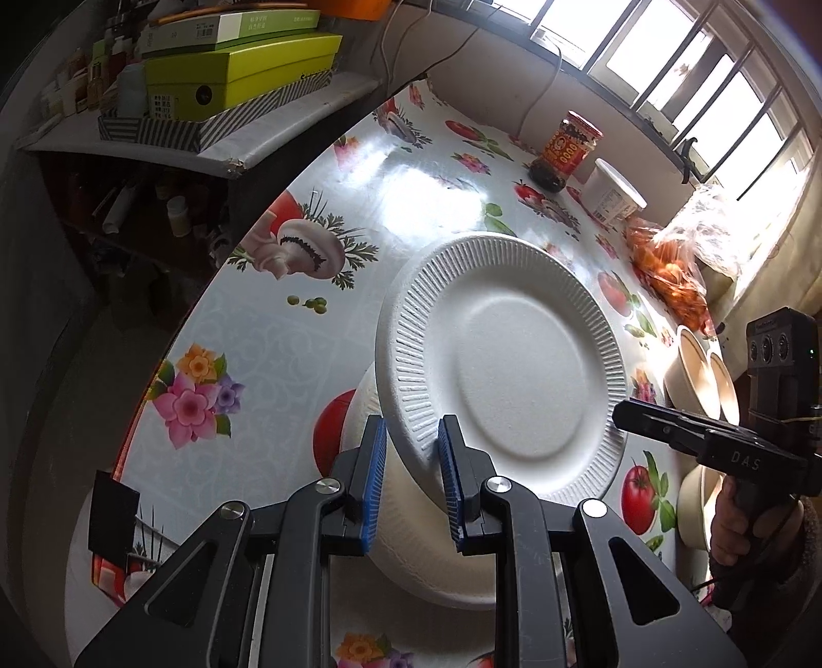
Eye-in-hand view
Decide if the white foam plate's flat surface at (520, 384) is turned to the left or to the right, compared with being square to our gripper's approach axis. Right.
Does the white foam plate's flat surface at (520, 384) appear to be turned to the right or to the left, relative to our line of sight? Right.
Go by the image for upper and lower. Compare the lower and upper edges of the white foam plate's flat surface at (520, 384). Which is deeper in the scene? Upper.
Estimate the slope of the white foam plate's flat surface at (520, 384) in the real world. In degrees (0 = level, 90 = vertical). 6 degrees.
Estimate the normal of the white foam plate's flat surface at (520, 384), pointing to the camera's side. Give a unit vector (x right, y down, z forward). x=0.34, y=-0.39, z=-0.86
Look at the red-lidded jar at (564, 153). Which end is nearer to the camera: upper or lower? Upper.
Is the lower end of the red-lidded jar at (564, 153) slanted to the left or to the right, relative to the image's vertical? Left.
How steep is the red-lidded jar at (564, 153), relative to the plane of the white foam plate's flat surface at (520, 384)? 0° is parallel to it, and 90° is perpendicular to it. 82 degrees.
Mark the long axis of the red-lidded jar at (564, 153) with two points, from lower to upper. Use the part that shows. (541, 187) and (587, 120)
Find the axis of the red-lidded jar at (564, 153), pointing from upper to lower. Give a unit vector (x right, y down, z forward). x=-0.31, y=0.51, z=0.80
